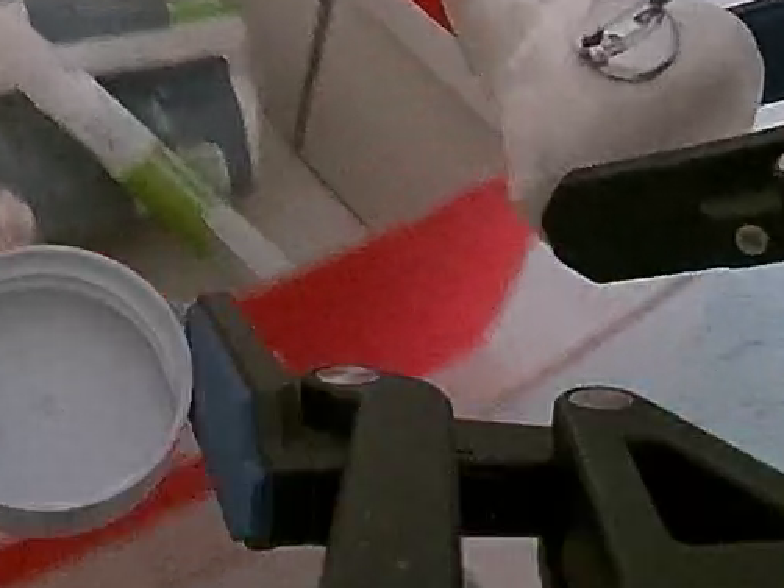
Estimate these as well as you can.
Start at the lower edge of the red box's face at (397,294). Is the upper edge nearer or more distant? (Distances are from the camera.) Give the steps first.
Normal (right, down, forward): (0.60, 0.73, -0.33)
Result: nearer
